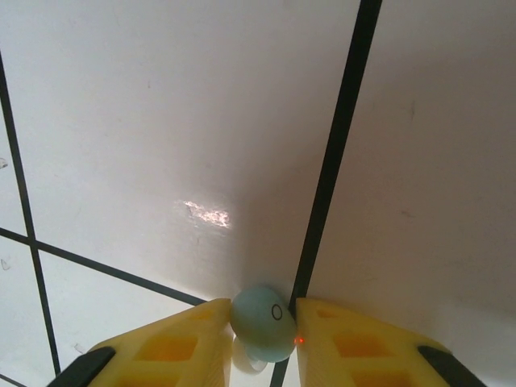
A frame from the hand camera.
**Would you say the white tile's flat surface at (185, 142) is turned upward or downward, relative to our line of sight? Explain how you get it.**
Normal (right, down, forward): [-0.30, 0.36, -0.88]
Result: down

